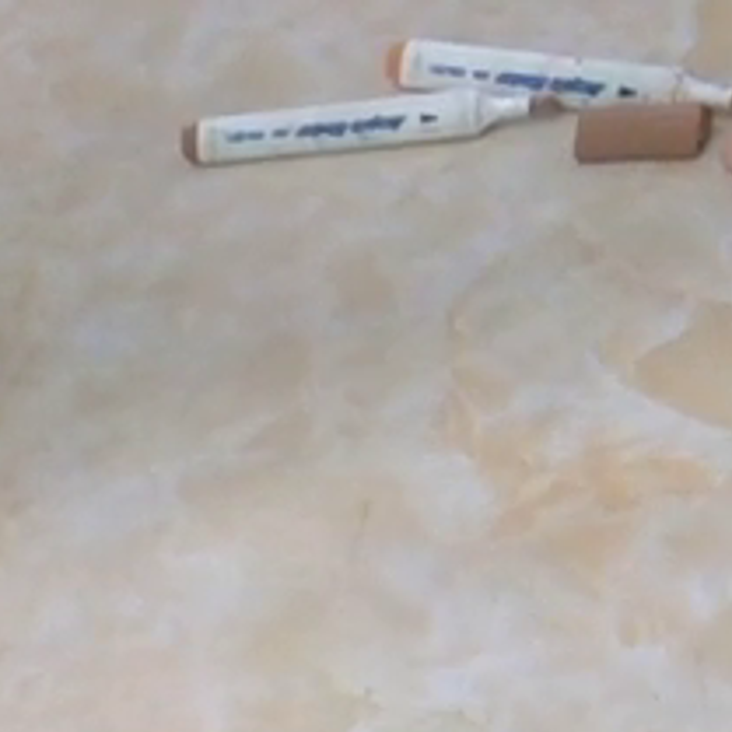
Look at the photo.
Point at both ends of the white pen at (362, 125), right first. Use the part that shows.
(555, 104) and (183, 144)
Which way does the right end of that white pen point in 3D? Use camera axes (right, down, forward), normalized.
(0.94, 0.04, -0.33)
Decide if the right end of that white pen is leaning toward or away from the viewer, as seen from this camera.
Toward.
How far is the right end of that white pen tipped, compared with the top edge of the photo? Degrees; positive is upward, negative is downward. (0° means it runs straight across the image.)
6
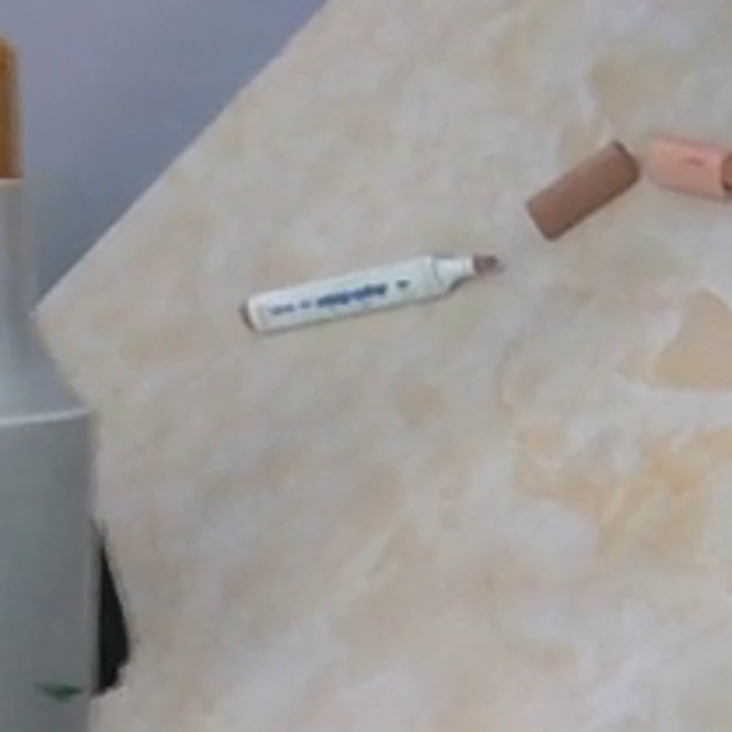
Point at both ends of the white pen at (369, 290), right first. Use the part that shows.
(499, 262) and (243, 318)
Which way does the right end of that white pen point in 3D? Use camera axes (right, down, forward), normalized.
(0.74, -0.11, -0.67)
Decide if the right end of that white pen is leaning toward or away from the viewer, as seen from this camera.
Toward.
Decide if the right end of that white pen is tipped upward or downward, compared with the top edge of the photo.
Up.
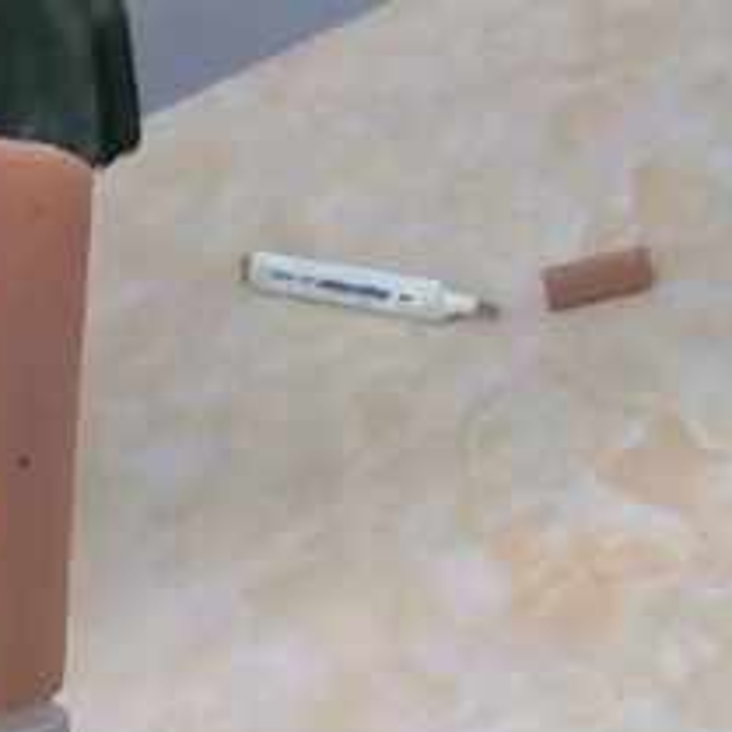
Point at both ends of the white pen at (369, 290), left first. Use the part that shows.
(242, 268) and (499, 312)
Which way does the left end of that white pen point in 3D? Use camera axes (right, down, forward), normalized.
(-0.75, -0.18, 0.64)
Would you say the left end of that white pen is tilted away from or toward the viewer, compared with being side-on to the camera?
Away.
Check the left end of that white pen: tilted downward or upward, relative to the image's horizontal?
Up.
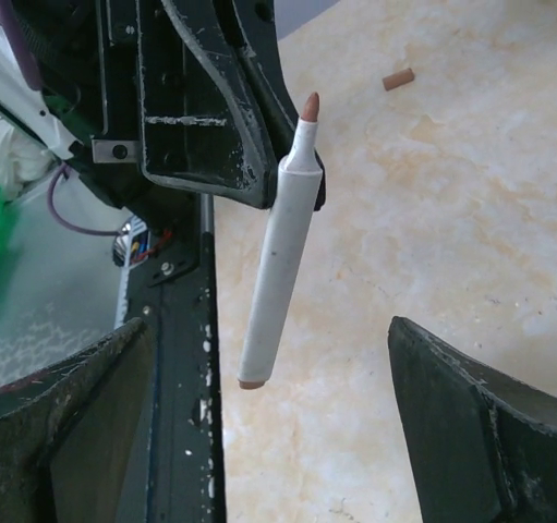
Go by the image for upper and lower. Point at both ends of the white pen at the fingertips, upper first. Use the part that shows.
(316, 93) and (252, 390)
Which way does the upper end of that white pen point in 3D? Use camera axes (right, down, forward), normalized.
(0.18, -0.85, -0.49)
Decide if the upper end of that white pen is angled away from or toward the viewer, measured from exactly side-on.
Toward.
